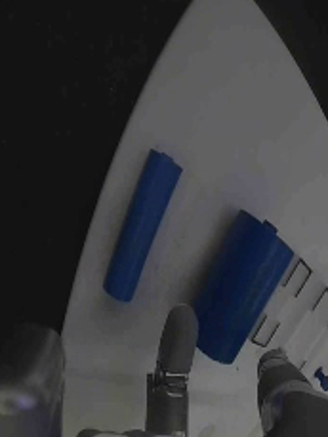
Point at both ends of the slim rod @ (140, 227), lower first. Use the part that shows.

(115, 299) and (168, 156)

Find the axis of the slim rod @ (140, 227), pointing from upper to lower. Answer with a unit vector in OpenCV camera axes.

(-0.44, 0.89, 0.10)

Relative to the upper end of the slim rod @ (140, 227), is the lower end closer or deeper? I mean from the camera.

deeper

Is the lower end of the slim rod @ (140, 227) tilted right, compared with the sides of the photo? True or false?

false

